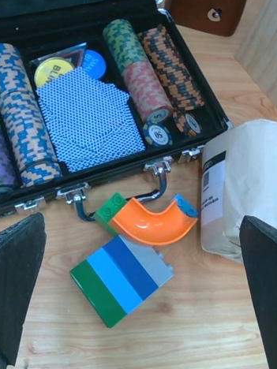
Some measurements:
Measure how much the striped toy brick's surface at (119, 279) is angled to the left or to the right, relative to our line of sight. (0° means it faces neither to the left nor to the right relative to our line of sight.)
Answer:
4° to the right.
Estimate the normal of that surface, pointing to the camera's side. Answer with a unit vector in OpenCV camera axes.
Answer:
x=0.12, y=-0.35, z=-0.93
